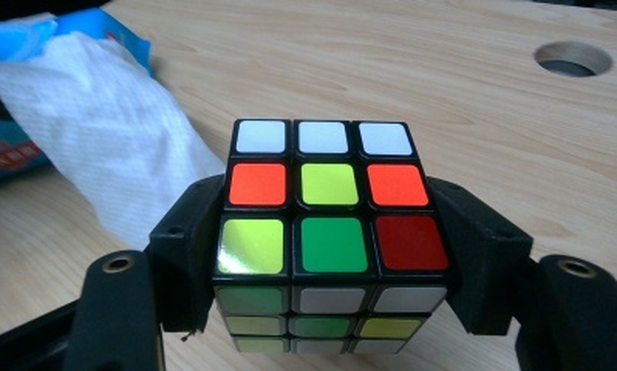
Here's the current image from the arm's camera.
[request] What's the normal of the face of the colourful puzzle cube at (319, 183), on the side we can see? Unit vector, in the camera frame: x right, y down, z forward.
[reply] [0.07, -0.60, -0.80]
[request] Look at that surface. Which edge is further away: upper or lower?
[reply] The upper edge
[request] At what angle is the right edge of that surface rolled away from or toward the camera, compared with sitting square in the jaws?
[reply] Away from the camera by 1 degree
